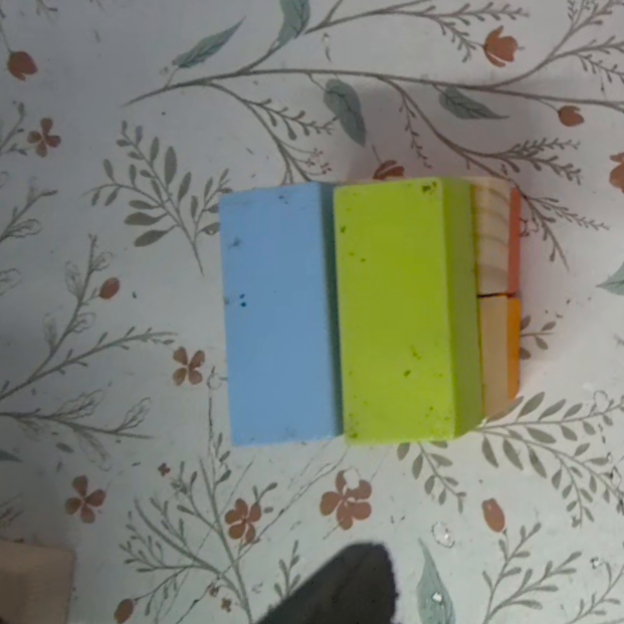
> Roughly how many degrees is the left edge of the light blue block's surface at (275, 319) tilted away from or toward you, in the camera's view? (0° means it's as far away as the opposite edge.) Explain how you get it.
Normal (right, down, forward): x=-0.61, y=0.07, z=-0.79
Result: 40 deg away.
